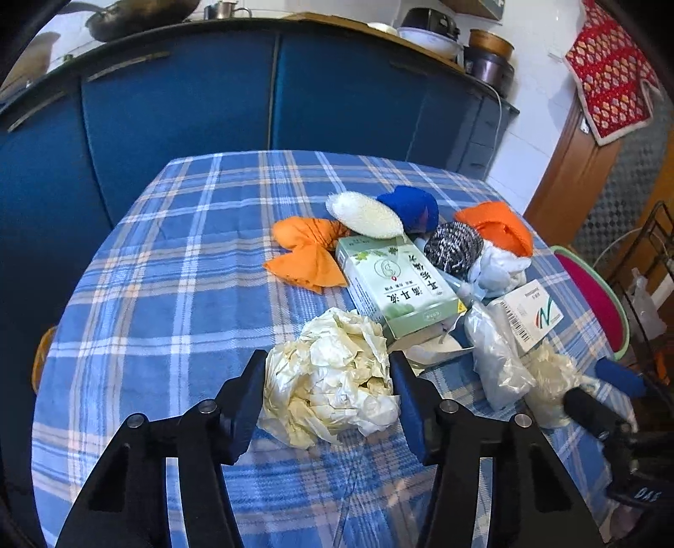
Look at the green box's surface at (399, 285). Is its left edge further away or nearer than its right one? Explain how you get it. Normal (right, down, forward): x=0.08, y=-0.67, z=-0.74
Result: Nearer
